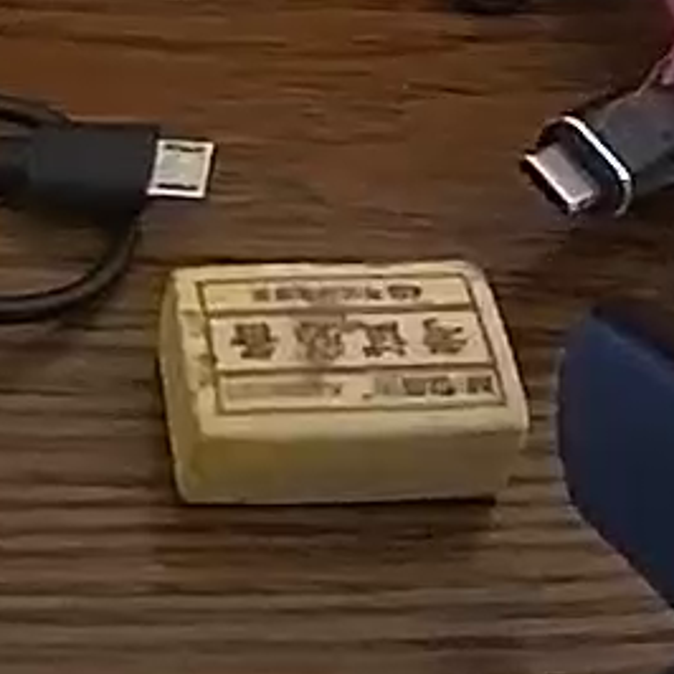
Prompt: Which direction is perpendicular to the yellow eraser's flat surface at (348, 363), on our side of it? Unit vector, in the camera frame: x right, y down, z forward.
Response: (0.17, -0.66, -0.73)

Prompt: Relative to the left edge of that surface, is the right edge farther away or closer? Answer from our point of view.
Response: Farther away

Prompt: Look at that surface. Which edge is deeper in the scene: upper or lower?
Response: The upper edge

